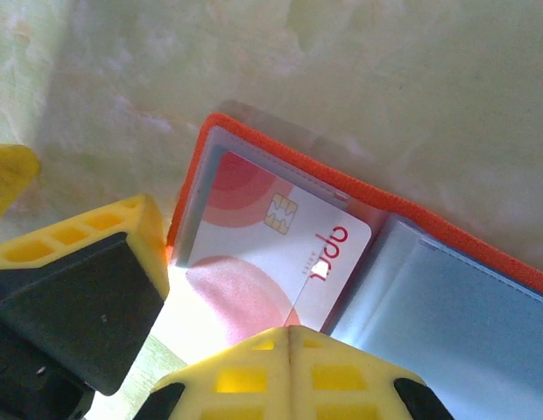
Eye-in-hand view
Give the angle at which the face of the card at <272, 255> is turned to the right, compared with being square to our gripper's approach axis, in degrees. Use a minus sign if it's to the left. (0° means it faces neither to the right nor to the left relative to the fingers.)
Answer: -26
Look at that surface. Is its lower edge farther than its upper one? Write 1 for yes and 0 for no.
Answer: 1
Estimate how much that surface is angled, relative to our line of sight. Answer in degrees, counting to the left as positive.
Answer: 30
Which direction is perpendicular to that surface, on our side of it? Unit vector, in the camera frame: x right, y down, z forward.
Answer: [-0.47, 0.22, -0.85]
